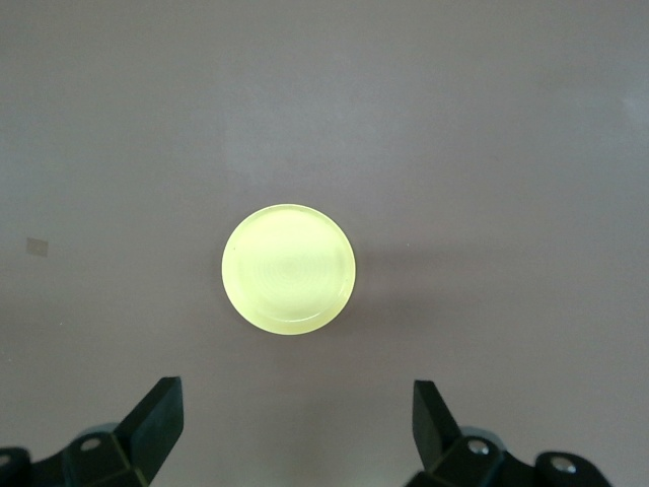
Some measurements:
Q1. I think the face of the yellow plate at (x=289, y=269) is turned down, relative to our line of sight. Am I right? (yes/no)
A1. Yes.

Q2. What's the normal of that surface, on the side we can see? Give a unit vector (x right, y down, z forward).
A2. x=-0.01, y=0.13, z=-0.99

